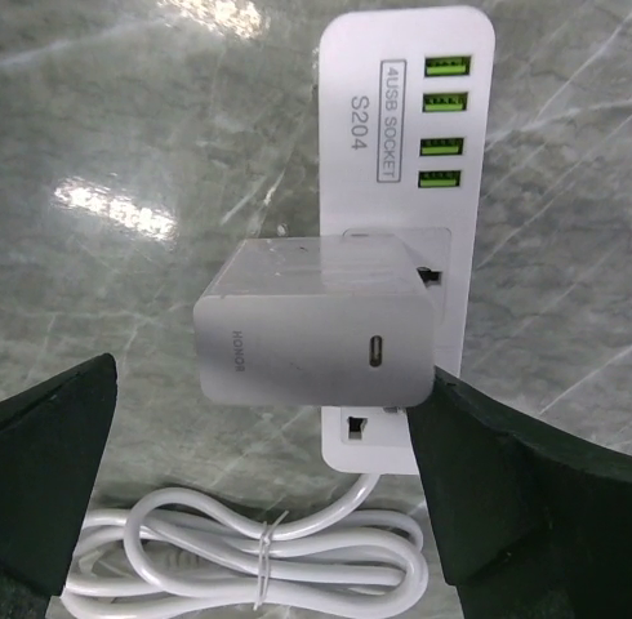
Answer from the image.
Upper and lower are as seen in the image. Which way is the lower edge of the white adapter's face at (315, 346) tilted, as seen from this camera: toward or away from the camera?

Away.

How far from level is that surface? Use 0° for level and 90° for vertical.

3 degrees.

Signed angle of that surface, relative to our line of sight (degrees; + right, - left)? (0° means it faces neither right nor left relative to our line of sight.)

3

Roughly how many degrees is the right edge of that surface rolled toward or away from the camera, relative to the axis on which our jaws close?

1 degree toward.

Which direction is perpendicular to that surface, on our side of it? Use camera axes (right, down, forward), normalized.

x=0.05, y=0.34, z=-0.94

